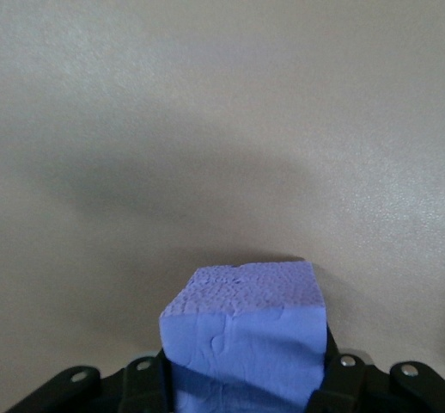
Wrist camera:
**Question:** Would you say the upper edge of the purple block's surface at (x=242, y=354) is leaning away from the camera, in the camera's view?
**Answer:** No.

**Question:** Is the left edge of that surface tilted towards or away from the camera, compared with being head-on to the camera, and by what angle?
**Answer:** Away by 4°.

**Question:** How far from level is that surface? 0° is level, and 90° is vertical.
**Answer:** 2°.

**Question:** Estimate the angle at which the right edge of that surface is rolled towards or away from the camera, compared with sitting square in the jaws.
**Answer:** Away by 1°.

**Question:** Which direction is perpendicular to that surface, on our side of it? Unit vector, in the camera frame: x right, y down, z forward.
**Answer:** x=-0.13, y=0.07, z=-0.99

